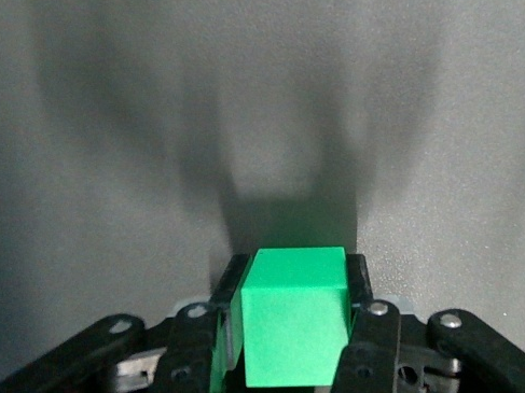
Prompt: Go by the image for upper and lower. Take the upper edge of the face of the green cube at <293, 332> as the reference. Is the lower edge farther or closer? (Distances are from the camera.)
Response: Farther

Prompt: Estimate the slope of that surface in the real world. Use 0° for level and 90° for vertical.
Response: 16°

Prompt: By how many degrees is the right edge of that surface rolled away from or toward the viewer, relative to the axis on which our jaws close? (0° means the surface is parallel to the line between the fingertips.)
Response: 0°

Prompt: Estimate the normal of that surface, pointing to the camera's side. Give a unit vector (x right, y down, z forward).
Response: (-0.15, 0.18, -0.97)

